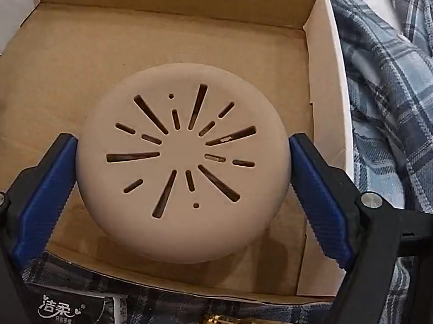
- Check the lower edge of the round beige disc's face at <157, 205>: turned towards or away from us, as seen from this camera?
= towards us
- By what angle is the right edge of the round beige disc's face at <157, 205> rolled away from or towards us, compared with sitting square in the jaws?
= towards us by 2 degrees
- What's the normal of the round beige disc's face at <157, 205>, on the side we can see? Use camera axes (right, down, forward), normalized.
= x=0.06, y=-0.35, z=-0.94
